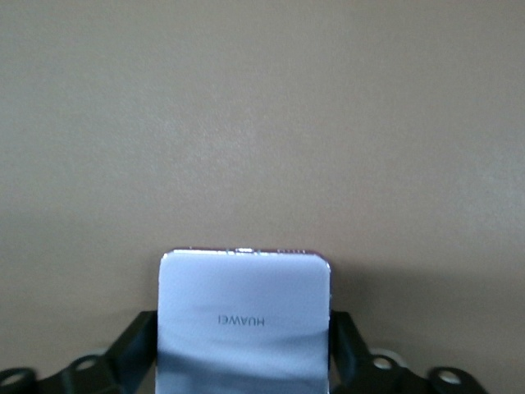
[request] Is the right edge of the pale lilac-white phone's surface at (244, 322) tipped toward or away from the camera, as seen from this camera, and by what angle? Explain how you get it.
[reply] Normal (right, down, forward): (-0.03, -0.04, -1.00)
Result: 5° toward.
